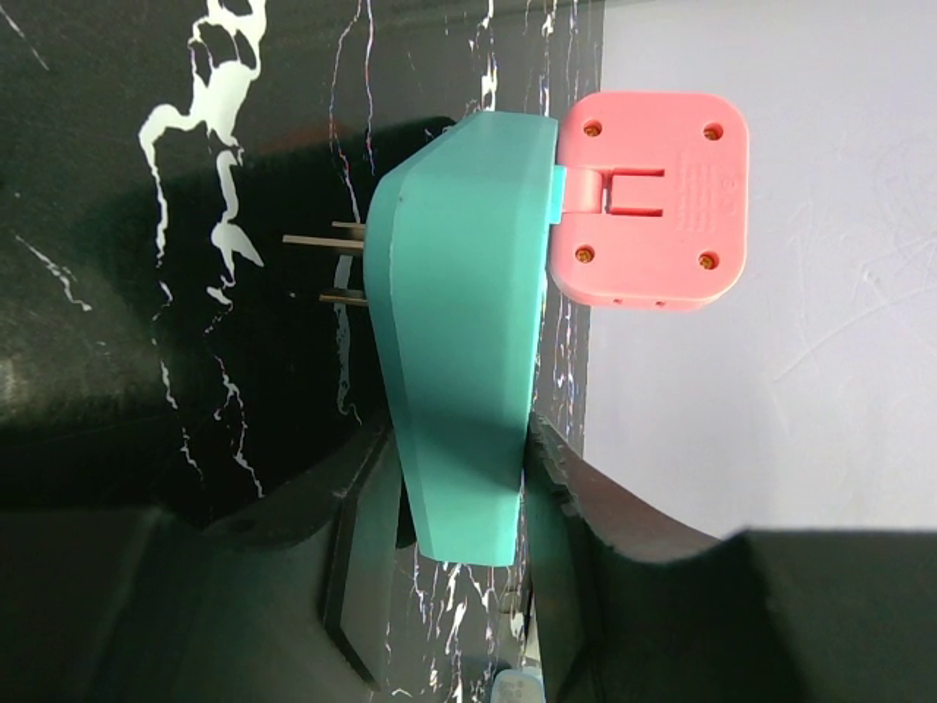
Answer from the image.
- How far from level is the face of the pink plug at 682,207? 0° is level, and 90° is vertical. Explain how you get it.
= Normal (right, down, forward): x=-0.15, y=-0.16, z=-0.97
Up: x=0.93, y=0.06, z=-0.37
Result: 78 degrees
